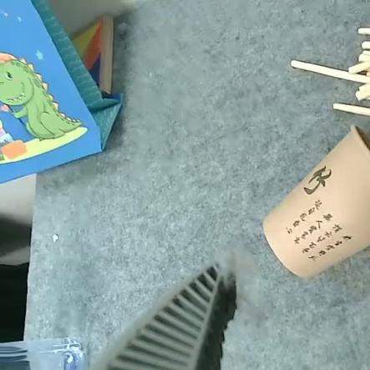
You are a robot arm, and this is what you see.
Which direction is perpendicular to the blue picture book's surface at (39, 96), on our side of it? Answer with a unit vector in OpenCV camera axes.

(-0.37, 0.40, -0.84)

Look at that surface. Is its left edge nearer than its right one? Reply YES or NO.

NO

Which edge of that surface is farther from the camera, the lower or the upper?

The lower edge.

